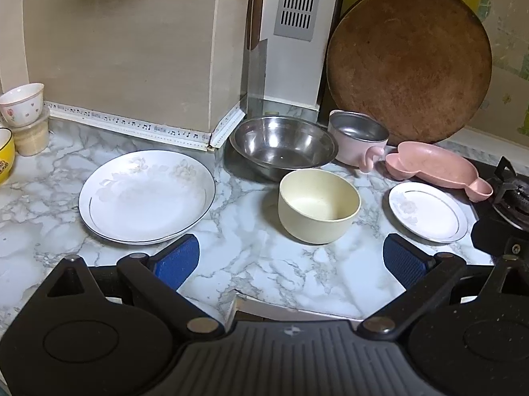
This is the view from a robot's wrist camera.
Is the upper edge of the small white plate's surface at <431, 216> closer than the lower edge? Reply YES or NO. NO
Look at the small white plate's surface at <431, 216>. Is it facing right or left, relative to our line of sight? Right.
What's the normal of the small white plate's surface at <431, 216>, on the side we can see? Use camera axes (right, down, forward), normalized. [0.11, -0.74, -0.66]
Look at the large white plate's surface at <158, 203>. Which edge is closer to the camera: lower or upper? Lower.
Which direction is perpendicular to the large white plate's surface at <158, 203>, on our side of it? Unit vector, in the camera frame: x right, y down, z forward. [0.10, -0.76, -0.65]
